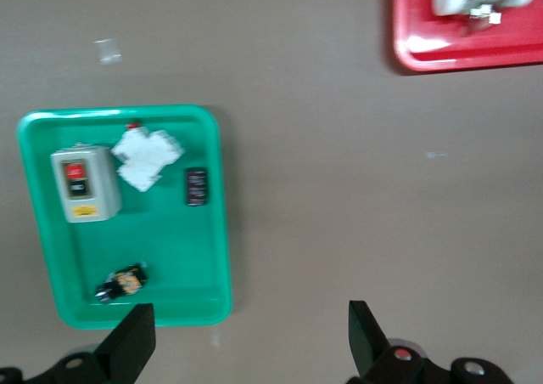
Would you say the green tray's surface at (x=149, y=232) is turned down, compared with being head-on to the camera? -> yes
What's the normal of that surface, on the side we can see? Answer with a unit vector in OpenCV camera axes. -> x=0.01, y=0.29, z=-0.96
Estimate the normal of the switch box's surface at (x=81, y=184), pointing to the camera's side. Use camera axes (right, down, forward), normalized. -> x=0.04, y=0.28, z=-0.96
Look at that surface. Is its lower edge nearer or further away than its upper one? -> further away
